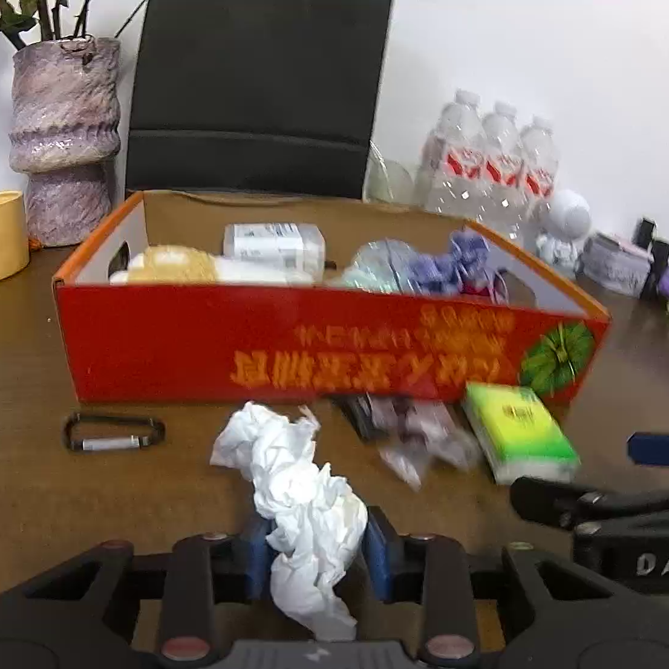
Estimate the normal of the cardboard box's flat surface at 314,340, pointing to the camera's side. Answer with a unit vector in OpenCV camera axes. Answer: [0.20, 0.53, -0.83]
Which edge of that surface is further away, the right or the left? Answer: Right.
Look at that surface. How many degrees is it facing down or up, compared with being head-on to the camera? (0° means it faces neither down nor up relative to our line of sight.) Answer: 33° down.
